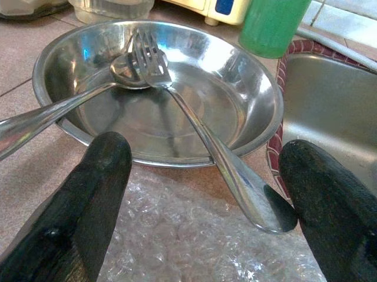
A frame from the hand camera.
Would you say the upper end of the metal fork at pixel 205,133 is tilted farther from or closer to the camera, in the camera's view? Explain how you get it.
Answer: Ends: upper 128,35; lower 284,234
Axis, lower to upper (right, down, forward): [-0.39, -0.59, 0.71]
Result: Farther
